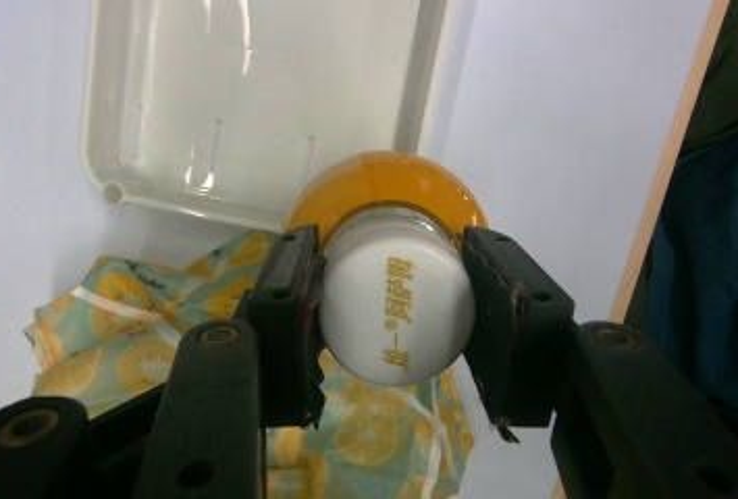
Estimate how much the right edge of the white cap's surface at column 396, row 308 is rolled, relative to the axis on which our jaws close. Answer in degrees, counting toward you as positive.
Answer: 1
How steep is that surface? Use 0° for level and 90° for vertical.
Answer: 2 degrees
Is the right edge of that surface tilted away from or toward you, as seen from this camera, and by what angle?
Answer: away by 5 degrees
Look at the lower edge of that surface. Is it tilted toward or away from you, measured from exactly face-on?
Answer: away
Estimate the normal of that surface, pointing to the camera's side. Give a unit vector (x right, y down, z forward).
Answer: x=0.02, y=0.20, z=-0.98
